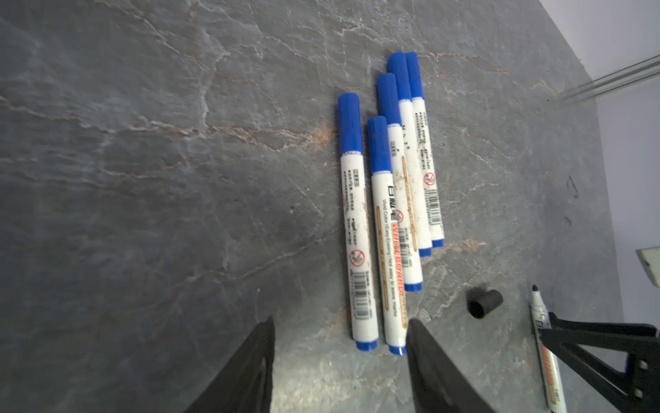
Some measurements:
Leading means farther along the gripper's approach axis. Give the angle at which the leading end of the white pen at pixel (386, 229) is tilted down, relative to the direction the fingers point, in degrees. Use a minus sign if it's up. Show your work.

Ends: upper (376, 116); lower (398, 355)
Axis, lower to upper (right, down, forward): (-0.07, -0.99, 0.09)
Fingers: (0.00, -0.46, 0.89)
Result: -58

